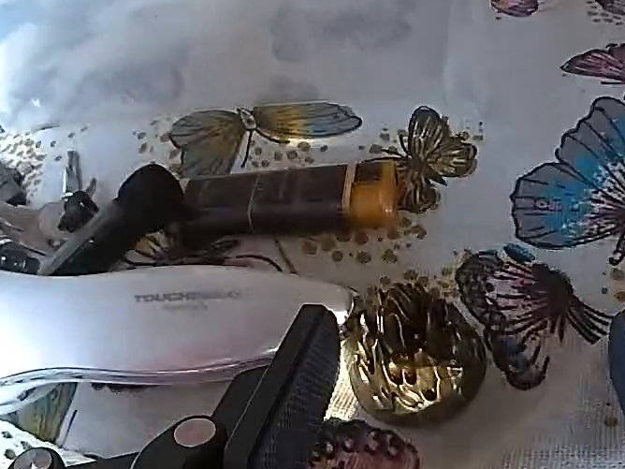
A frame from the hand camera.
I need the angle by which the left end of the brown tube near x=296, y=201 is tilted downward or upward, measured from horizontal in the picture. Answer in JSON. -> {"direction": "down", "degrees": 6}
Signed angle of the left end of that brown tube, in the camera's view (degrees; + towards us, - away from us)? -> -17
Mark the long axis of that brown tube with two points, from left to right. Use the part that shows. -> x=179, y=214 and x=414, y=188
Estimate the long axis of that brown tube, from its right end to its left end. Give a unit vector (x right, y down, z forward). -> (-0.96, 0.10, 0.26)
